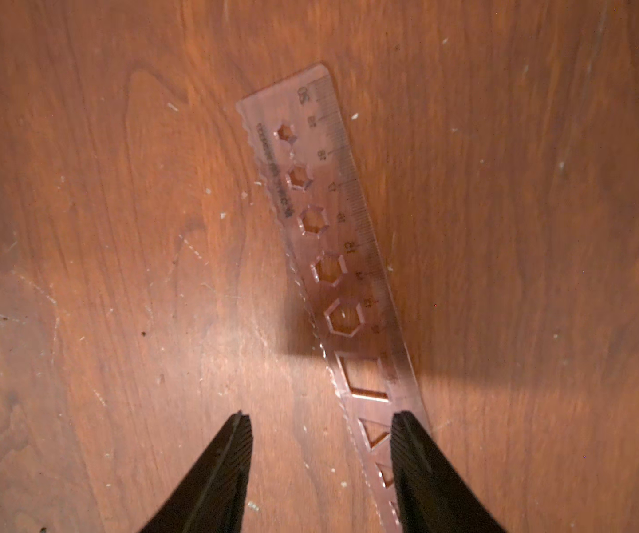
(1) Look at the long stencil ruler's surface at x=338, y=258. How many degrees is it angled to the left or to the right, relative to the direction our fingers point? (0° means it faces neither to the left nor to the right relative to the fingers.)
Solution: 7 degrees left
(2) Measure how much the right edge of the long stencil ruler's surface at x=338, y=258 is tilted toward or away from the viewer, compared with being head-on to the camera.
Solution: 5 degrees toward
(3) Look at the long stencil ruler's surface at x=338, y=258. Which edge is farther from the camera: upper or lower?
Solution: lower
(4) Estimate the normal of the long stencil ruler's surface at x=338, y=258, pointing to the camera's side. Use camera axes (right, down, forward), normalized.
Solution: [-0.15, 0.26, -0.95]
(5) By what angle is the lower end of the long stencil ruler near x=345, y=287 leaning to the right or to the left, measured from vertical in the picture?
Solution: 14 degrees right
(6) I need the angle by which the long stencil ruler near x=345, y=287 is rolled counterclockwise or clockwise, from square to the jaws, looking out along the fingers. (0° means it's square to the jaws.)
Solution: 16 degrees CCW
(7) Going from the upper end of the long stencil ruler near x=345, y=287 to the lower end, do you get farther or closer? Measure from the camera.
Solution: farther
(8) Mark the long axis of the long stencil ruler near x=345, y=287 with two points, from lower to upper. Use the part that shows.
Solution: x=404, y=530 and x=292, y=73
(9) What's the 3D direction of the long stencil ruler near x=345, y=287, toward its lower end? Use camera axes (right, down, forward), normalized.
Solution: [0.26, 0.94, 0.22]
